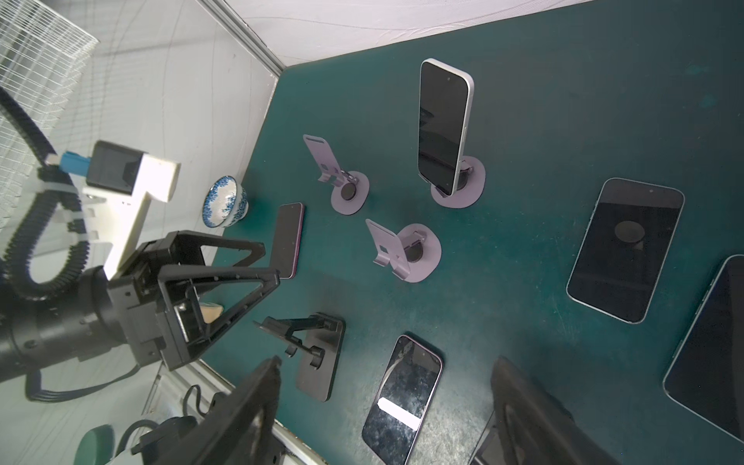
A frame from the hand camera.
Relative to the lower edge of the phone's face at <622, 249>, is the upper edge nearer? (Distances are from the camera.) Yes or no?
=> no
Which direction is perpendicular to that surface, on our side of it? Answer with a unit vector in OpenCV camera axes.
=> (-0.49, -0.26, -0.83)
